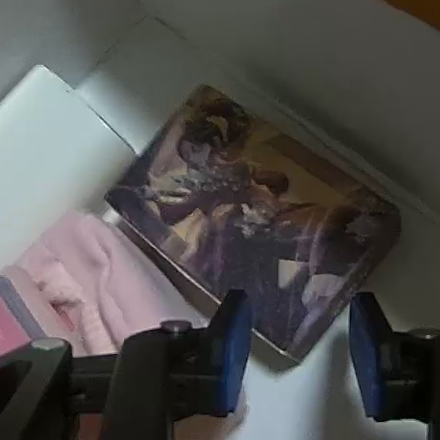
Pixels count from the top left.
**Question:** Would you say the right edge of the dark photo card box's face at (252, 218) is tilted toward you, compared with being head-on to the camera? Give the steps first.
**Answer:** Normal (right, down, forward): (-0.28, -0.35, -0.89)
Result: yes

